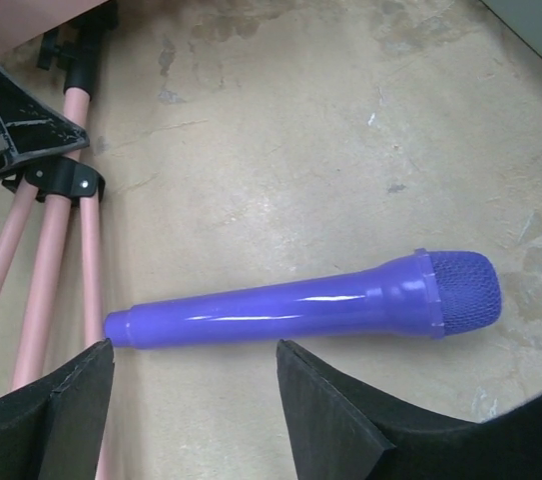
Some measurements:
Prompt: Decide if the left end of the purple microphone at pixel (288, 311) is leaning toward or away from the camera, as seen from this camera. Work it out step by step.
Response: Ends: left (105, 330); right (499, 288)
Axis, right to left (right, down, forward): [-0.96, 0.16, 0.22]
Result: Away from the camera.

